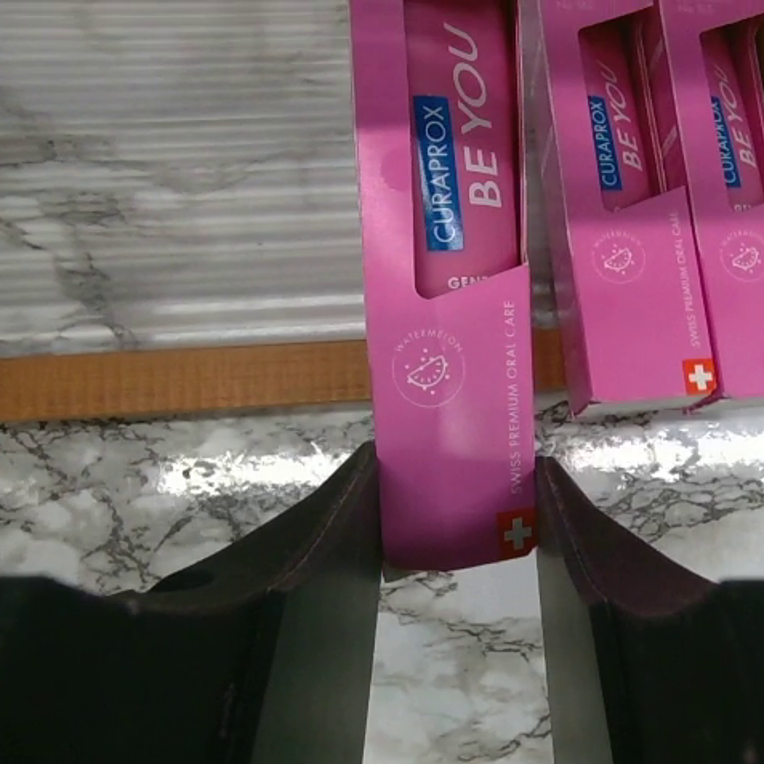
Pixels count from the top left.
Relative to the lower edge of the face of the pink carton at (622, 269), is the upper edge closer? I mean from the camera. no
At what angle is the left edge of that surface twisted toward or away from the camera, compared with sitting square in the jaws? toward by 4 degrees
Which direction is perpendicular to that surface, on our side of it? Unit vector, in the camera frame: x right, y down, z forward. x=-0.10, y=-0.19, z=-0.98
